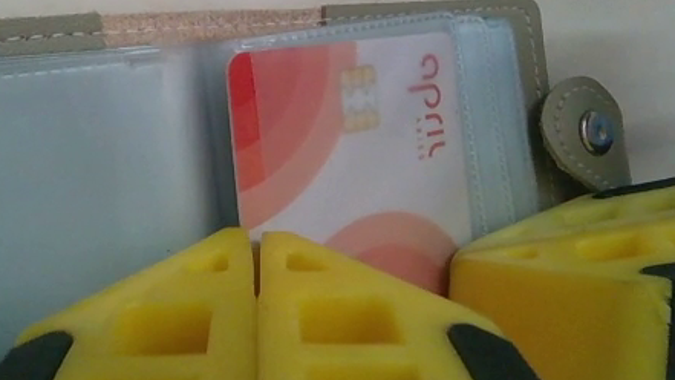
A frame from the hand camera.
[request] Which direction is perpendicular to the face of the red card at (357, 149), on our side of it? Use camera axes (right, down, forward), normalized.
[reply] [0.63, 0.11, -0.77]
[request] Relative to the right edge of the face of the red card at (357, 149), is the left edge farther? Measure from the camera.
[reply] No
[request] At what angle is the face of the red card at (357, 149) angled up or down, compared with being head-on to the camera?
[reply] 4 degrees down
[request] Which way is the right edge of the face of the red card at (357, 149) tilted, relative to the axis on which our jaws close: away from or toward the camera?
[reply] Away
